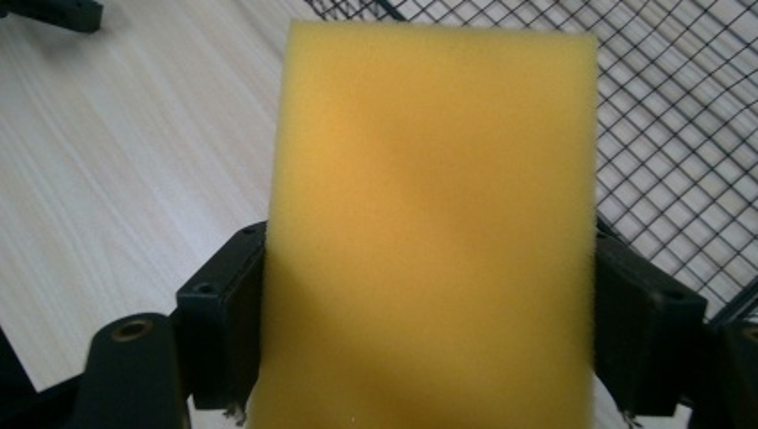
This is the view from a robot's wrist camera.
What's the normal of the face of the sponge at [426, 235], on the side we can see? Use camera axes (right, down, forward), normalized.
(-0.03, -0.04, -1.00)
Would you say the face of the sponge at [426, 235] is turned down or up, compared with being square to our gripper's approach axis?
up
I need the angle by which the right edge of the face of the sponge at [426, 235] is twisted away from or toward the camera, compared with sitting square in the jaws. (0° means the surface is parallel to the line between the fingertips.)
toward the camera by 2 degrees
